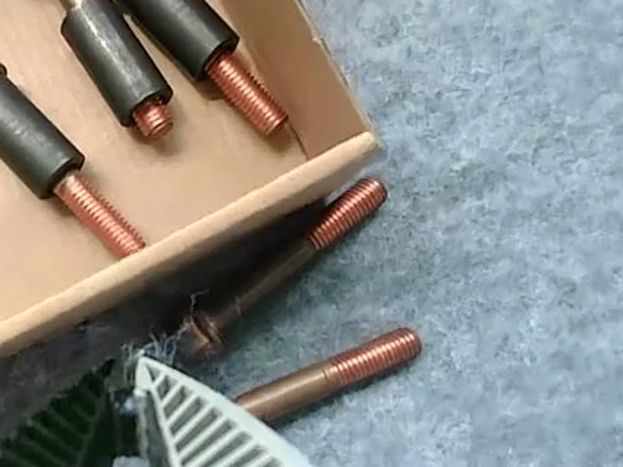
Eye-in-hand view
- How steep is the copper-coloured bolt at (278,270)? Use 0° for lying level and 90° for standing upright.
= 5 degrees
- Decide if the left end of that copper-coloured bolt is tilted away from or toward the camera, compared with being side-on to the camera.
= toward
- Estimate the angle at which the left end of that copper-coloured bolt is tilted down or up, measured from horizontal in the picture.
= down by 39 degrees
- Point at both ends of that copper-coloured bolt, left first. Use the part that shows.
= (178,350) and (383,185)
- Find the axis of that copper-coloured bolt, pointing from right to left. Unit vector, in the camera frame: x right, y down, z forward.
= [-0.73, 0.60, -0.33]
